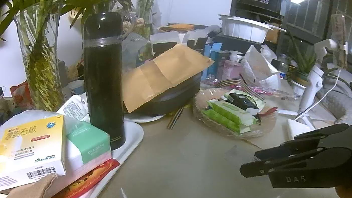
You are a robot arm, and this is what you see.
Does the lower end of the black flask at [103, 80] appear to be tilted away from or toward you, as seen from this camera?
away
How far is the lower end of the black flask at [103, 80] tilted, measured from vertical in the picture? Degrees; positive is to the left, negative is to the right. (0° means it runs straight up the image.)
-6
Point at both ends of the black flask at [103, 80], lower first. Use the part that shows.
[115, 149] and [101, 12]
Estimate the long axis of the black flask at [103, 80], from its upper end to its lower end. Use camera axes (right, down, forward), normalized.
(-0.03, 0.93, 0.37)
